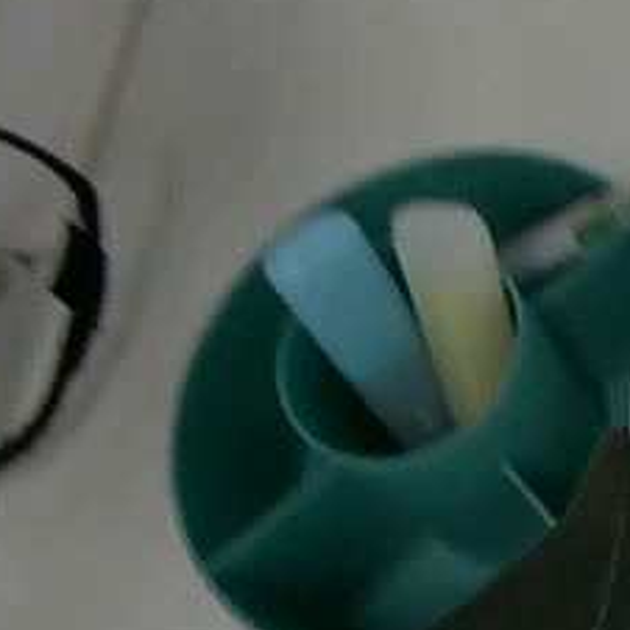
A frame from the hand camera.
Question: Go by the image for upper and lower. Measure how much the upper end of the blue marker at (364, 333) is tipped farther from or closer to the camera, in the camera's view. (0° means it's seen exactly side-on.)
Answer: Closer by 36 degrees.

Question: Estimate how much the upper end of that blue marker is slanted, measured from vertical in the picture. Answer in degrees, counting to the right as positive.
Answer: -33

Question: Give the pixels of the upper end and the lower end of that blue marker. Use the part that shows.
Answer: (296, 225) and (431, 437)

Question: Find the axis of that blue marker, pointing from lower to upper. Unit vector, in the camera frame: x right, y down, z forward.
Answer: x=-0.45, y=-0.70, z=-0.56

